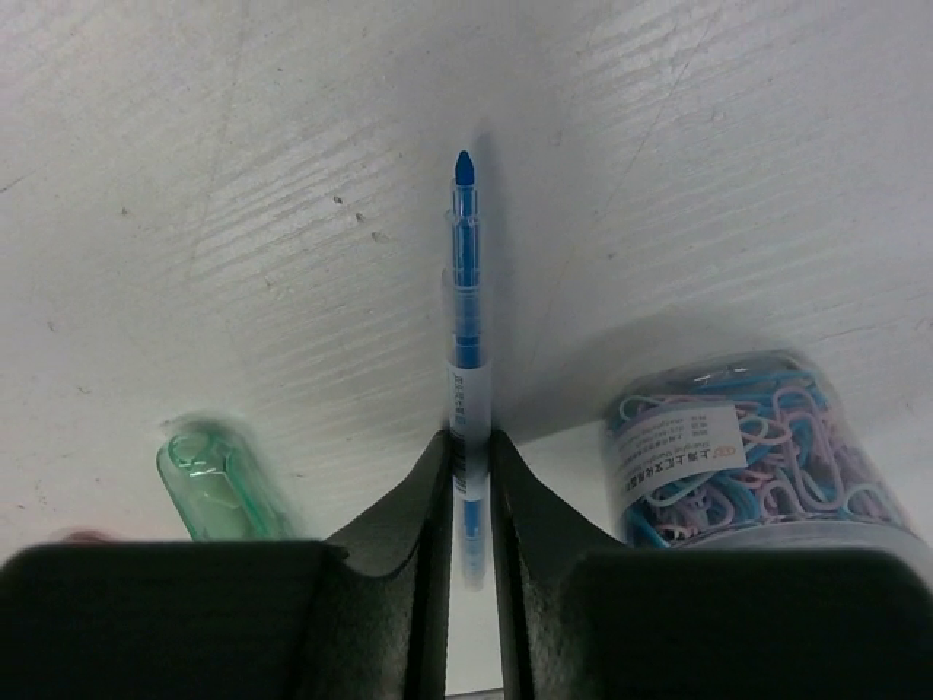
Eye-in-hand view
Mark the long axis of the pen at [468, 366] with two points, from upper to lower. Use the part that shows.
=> [463, 152] and [473, 582]
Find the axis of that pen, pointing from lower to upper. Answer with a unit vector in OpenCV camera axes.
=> [-0.02, -0.78, -0.63]
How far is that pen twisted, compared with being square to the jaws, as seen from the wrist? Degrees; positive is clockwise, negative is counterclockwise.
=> 0
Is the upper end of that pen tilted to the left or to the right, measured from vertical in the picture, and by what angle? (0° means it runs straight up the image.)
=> to the left by 1 degree
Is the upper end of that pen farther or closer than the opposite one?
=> closer
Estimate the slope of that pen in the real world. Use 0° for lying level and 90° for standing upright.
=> 2 degrees
